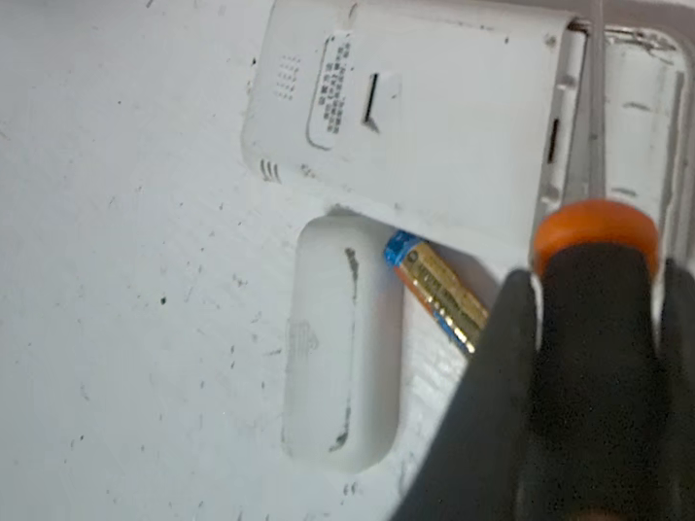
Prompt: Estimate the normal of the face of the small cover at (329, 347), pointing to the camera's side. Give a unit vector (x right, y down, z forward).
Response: [-0.69, 0.13, -0.71]

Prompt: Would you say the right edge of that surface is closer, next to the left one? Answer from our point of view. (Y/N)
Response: Y

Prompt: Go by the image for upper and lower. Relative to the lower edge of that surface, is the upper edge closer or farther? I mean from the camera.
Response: Closer

